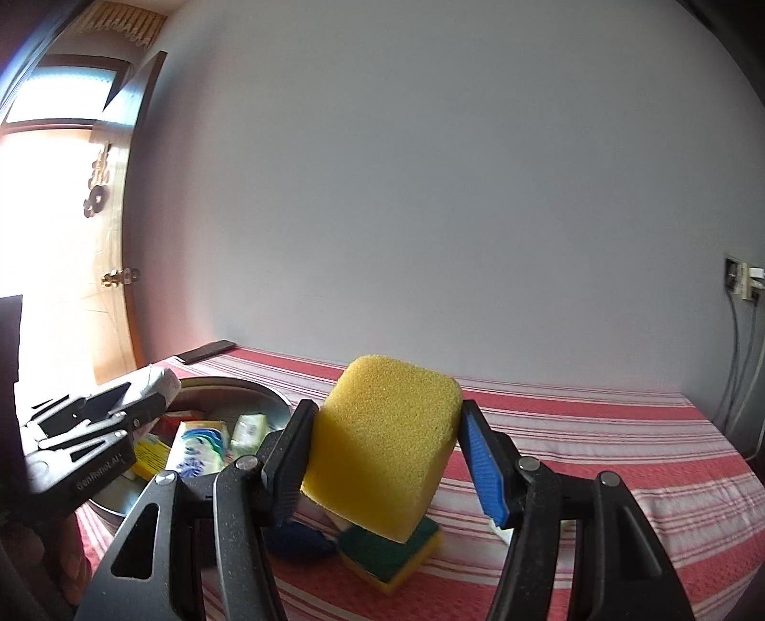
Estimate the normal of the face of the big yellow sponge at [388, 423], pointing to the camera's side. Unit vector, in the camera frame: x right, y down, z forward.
[-0.06, -0.66, -0.75]
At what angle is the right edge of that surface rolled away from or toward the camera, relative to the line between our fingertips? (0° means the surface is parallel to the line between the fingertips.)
3° toward
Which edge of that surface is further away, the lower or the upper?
Upper
